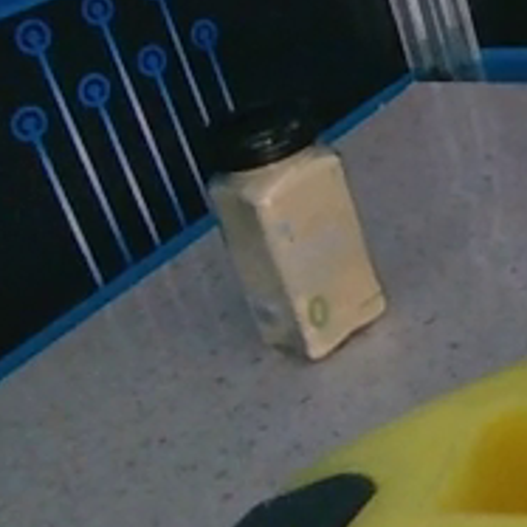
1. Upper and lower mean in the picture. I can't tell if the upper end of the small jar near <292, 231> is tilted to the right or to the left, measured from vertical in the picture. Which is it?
to the left
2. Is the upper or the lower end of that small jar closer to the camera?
the upper end
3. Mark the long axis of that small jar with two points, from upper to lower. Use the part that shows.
<249, 112> and <336, 351>
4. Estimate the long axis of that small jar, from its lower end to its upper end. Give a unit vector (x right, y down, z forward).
x=-0.33, y=-0.85, z=-0.41
